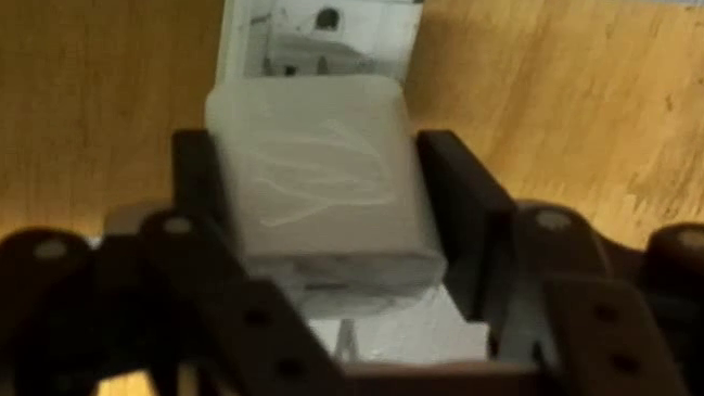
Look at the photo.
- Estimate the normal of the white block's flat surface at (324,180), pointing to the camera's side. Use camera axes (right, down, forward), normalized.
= (0.13, -0.55, -0.83)
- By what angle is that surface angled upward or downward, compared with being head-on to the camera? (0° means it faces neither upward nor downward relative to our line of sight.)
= 35° up
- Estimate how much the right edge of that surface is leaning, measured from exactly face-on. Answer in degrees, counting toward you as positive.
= -7
